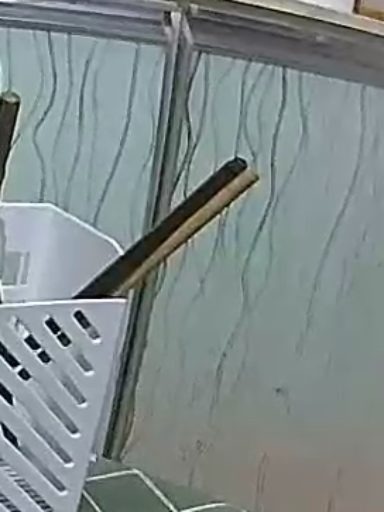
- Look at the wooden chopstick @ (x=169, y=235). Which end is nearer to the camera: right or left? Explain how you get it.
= Ends: right (x=250, y=164); left (x=86, y=305)
Axis, left to right (right, down, forward): [0.73, -0.60, -0.33]
Result: the right end
